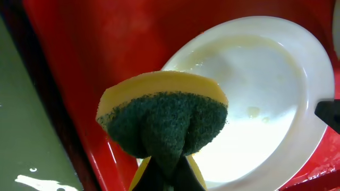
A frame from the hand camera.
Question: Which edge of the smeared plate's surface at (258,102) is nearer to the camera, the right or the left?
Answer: Left.

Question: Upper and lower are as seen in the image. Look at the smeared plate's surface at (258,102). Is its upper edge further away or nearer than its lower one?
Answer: Nearer.

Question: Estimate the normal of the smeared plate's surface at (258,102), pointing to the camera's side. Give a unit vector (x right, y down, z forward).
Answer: (0.20, 0.33, -0.92)

